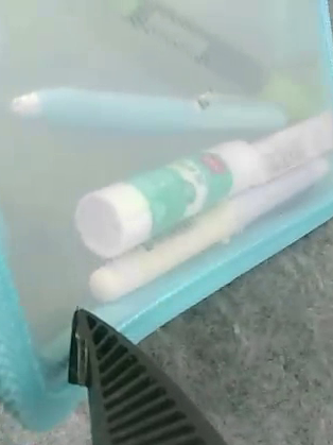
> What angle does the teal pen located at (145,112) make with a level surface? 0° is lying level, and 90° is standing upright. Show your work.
Ends: right (287,119); left (12,105)
Axis, left to right (right, down, forward): x=0.75, y=-0.07, z=0.65
Up: x=0.32, y=-0.15, z=-0.93
Result: 21°
